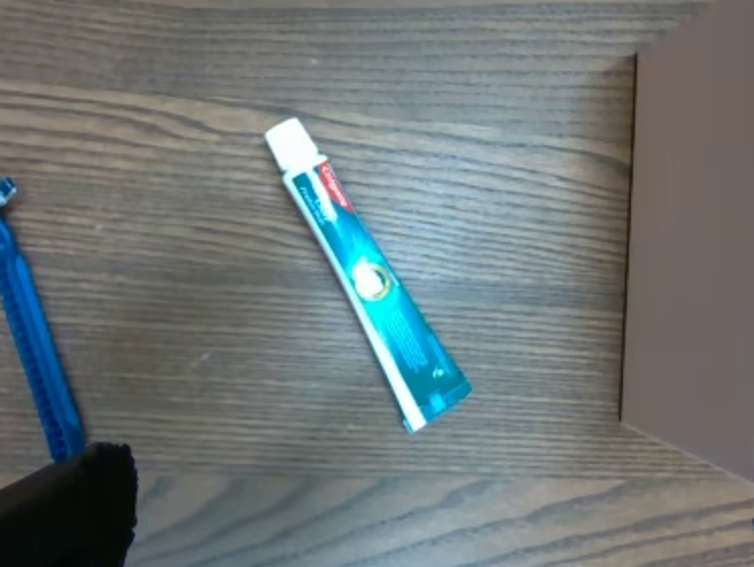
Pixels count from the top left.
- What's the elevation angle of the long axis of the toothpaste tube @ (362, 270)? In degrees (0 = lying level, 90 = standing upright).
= 7 degrees
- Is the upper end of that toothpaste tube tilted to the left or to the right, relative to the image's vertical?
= left
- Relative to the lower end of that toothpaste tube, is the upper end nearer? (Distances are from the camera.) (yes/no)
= yes
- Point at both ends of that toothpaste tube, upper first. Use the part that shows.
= (279, 125) and (445, 413)
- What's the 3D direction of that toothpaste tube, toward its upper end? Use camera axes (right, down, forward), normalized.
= x=-0.49, y=-0.85, z=-0.17
